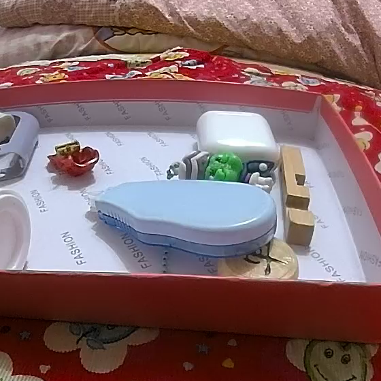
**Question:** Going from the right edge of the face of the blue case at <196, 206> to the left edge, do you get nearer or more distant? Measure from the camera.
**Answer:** more distant

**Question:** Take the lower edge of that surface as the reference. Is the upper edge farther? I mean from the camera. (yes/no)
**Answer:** yes

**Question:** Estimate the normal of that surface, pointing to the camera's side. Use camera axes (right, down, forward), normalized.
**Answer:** [-0.13, -0.87, -0.48]

